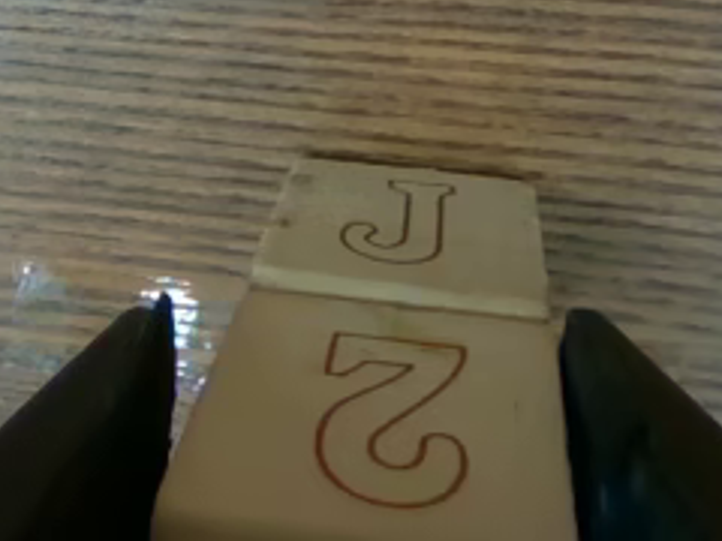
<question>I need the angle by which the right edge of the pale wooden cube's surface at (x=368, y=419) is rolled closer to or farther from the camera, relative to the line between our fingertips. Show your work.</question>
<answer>Normal (right, down, forward): (0.06, -0.85, -0.53)
Line between the fingertips: (1.00, 0.01, -0.01)
Result: 4 deg farther</answer>
